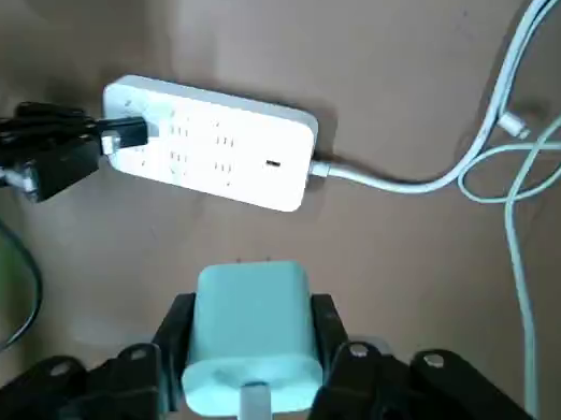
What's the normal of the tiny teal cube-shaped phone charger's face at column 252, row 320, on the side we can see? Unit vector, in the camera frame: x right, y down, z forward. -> (-0.03, -0.79, -0.62)
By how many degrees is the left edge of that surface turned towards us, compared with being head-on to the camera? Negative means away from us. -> -5
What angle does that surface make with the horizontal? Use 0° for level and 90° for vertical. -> 87 deg
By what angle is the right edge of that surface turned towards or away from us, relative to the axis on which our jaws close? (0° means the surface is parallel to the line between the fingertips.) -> towards by 1 deg
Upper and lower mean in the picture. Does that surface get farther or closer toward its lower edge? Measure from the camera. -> closer
